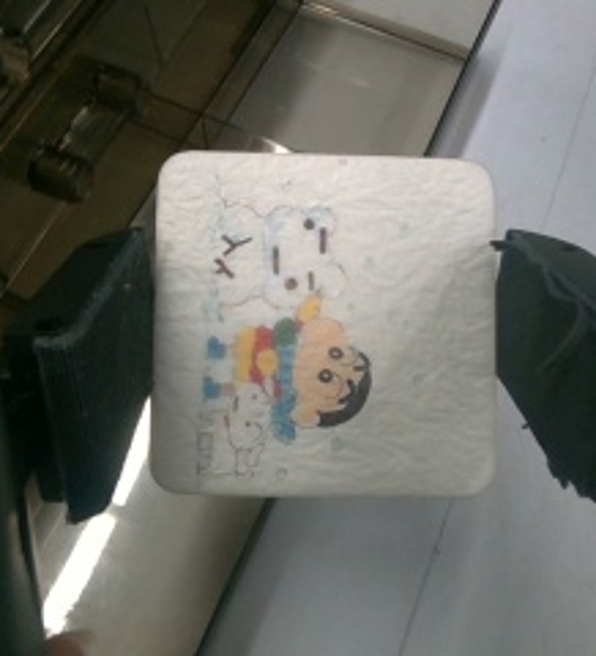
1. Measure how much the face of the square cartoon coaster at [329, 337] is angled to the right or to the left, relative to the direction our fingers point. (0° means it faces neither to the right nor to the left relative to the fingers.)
right by 1°
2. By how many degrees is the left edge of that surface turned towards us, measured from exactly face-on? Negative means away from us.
5
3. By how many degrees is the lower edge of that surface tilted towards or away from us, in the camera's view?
towards by 7°
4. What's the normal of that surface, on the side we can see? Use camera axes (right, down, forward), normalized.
(0.04, -0.13, -0.99)
